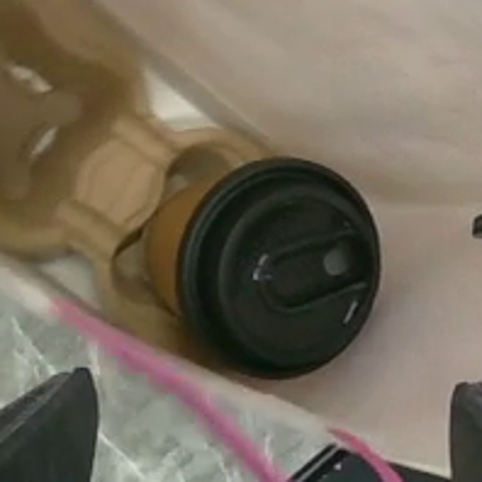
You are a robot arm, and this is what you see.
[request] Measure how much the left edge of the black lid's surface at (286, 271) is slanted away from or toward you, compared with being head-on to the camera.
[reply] 18 degrees toward.
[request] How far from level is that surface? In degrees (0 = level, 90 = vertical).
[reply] 16 degrees.
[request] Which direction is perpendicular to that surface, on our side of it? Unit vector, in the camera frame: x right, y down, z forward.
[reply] x=0.26, y=-0.01, z=-0.96
